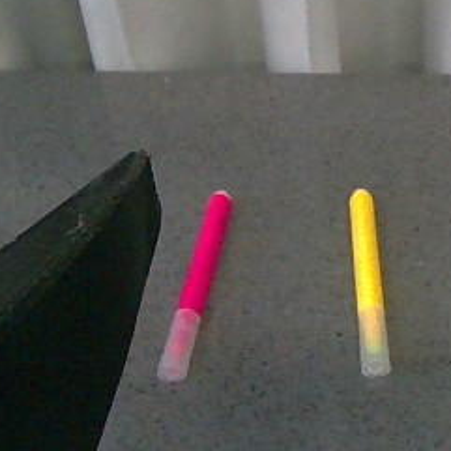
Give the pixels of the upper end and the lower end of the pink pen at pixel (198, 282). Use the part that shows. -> (225, 192) and (169, 381)
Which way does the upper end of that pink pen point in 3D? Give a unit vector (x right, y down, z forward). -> x=0.19, y=-0.74, z=0.65
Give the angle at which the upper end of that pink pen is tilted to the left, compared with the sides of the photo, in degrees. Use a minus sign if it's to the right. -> -16
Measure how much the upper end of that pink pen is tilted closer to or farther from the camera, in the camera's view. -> 37 degrees farther
